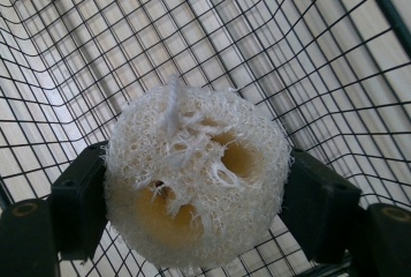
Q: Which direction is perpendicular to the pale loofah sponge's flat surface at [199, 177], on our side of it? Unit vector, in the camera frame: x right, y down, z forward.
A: (0.23, 0.15, -0.96)
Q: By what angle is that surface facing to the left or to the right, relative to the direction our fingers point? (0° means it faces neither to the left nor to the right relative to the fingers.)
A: To the right by 4 degrees.
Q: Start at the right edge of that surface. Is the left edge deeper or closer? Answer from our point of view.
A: Closer.
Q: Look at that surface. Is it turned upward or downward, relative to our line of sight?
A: Downward.
